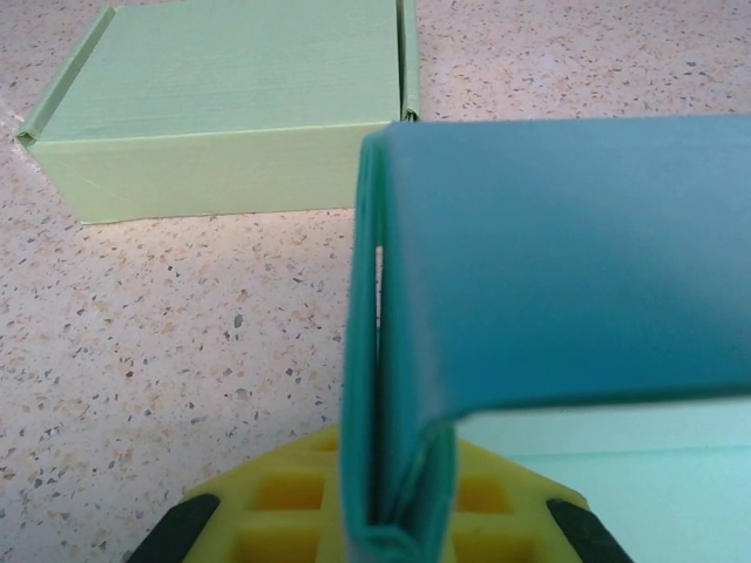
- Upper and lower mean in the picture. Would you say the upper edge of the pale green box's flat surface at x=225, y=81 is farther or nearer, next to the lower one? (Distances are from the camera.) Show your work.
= Normal (right, down, forward): (-0.07, -0.53, -0.85)
Result: Farther.
